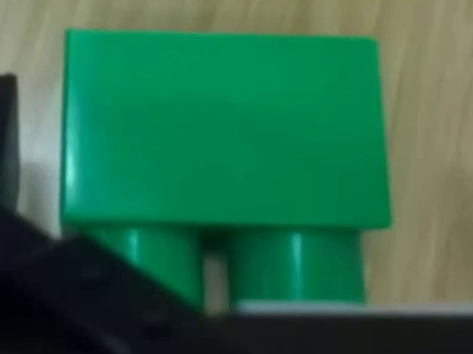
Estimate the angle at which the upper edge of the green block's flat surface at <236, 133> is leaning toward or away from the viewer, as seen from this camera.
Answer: away by 8°
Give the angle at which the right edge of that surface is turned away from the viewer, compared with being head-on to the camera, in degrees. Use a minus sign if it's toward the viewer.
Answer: 8
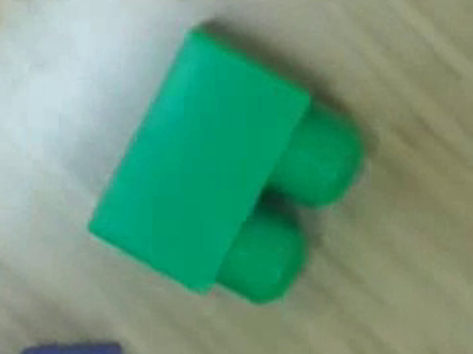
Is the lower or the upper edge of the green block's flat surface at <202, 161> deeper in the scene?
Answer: lower
